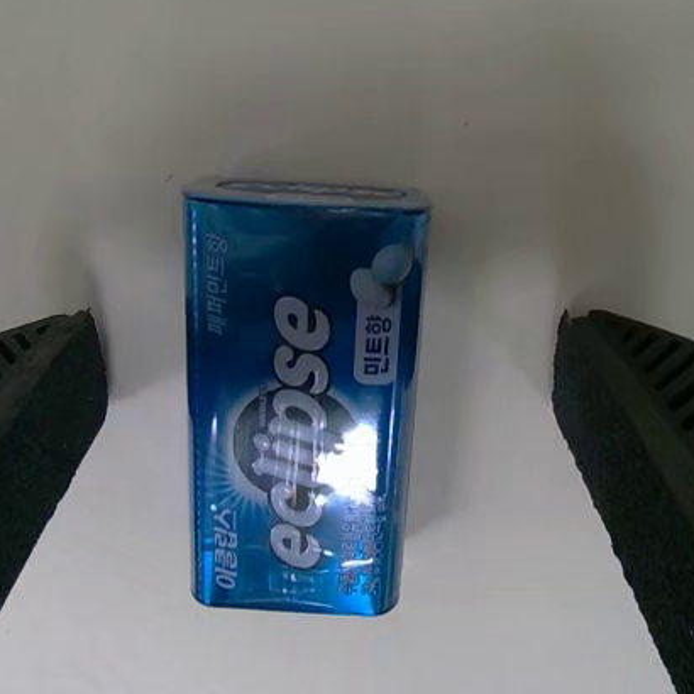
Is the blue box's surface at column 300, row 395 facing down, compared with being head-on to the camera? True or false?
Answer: true
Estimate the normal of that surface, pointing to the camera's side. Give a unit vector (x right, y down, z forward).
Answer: [-0.03, 0.35, -0.94]
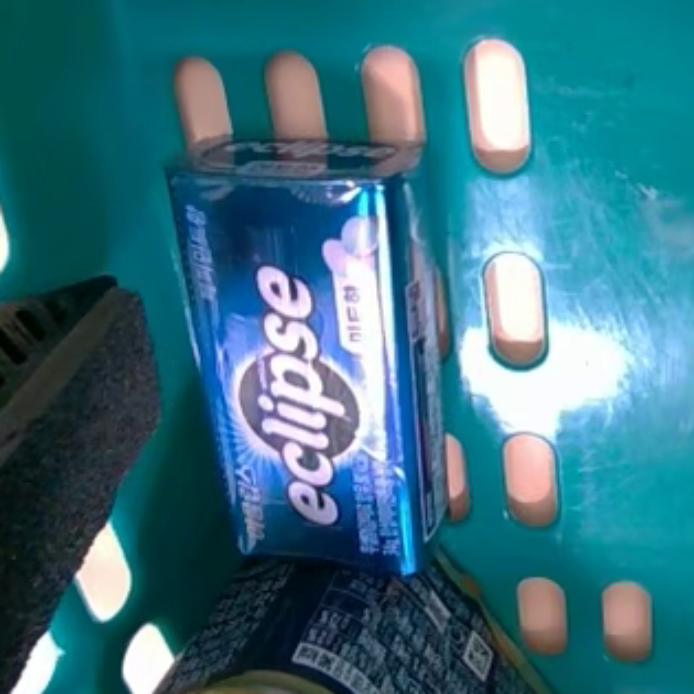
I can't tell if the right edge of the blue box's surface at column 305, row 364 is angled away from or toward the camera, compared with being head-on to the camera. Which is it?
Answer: toward
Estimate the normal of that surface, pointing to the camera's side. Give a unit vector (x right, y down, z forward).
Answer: [-0.36, 0.48, -0.80]
